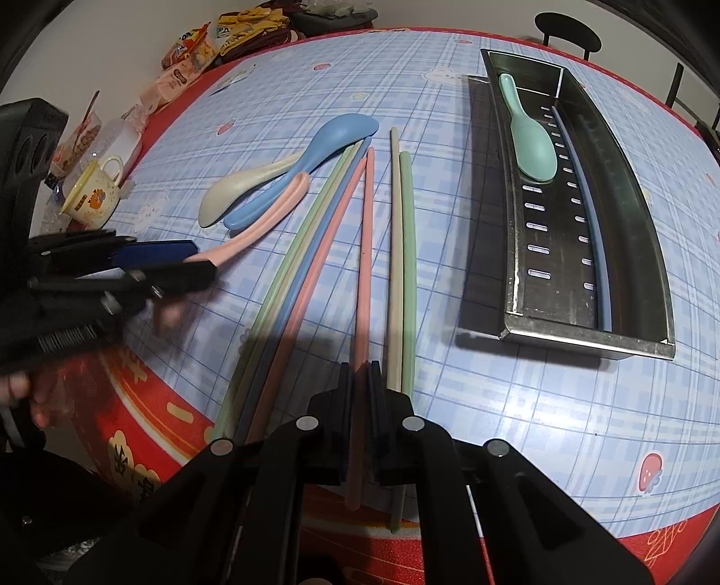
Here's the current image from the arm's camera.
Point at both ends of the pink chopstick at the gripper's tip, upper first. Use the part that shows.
x=370, y=146 and x=353, y=510
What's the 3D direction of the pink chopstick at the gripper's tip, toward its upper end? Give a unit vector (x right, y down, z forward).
(0.05, -0.93, 0.38)
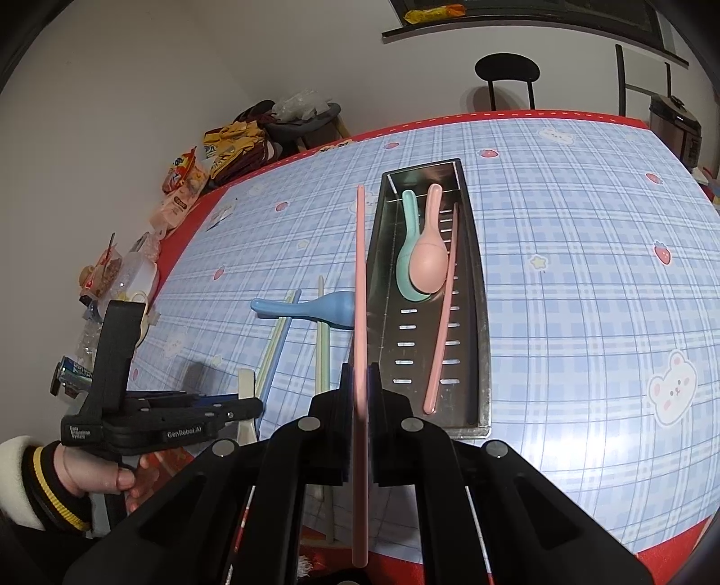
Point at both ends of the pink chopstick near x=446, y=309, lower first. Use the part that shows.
x=426, y=414 and x=456, y=203
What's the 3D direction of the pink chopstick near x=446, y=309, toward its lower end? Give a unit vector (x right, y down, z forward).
(-0.28, 0.82, -0.50)
